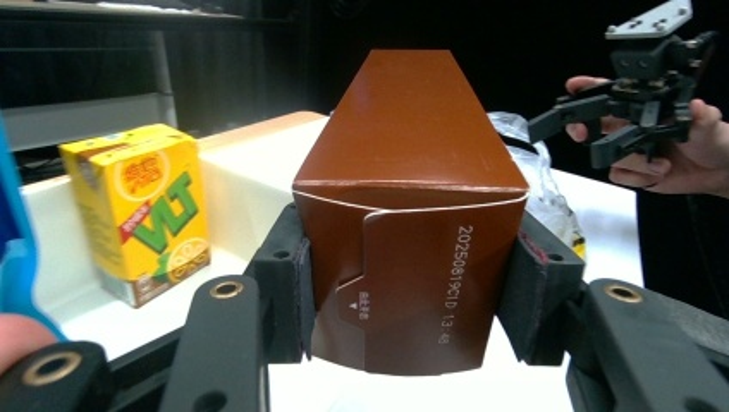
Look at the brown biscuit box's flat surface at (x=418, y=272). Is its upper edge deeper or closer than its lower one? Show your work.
Normal (right, down, forward): (0.00, 0.43, -0.90)
Result: closer

